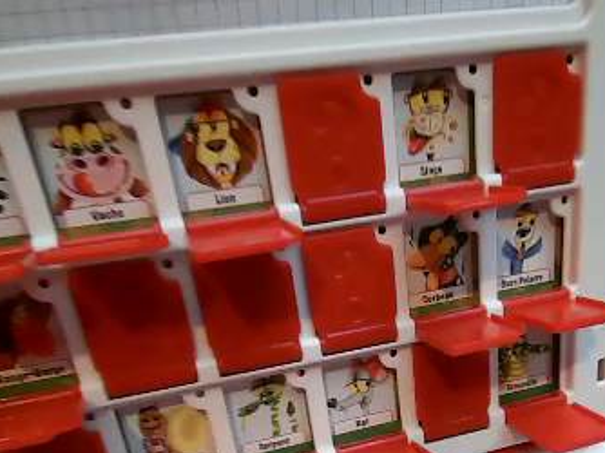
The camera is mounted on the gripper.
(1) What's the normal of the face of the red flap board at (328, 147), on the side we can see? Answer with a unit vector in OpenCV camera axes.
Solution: (0.22, 0.12, -0.97)
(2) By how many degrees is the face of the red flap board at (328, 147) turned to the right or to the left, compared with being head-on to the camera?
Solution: 15° right
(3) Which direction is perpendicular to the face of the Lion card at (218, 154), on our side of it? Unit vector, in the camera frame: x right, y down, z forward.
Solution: (0.22, 0.17, -0.96)
